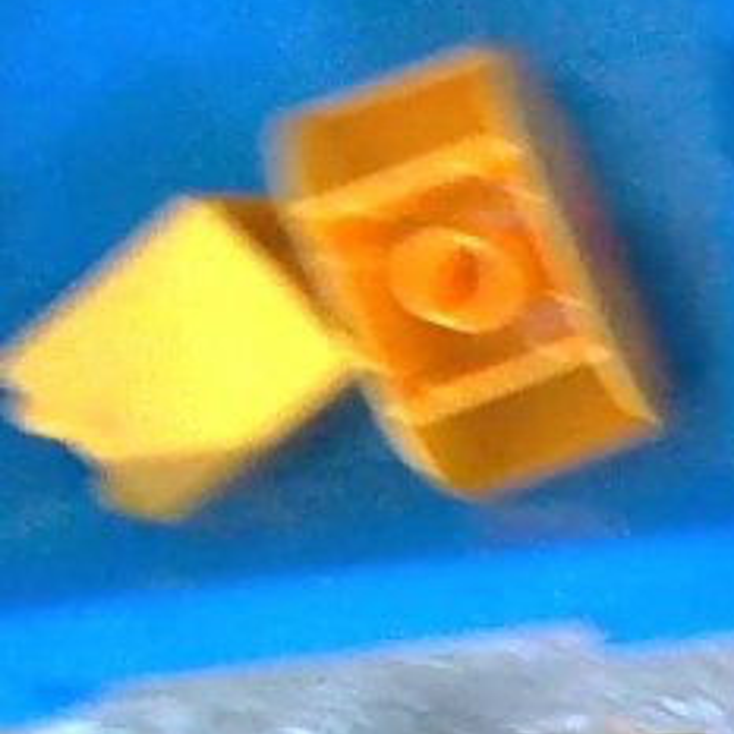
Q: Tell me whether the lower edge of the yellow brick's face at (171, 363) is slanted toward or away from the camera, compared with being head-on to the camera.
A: away from the camera
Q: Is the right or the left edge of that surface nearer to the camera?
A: the right edge
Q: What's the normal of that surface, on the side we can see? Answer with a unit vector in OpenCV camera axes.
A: [-0.39, 0.15, -0.91]
